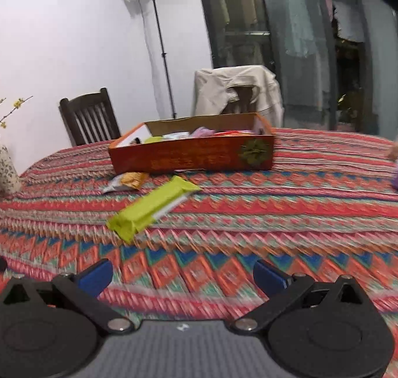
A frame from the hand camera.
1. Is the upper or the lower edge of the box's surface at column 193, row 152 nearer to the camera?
upper
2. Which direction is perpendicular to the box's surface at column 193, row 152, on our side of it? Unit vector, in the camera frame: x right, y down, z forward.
(-0.10, 0.55, -0.83)
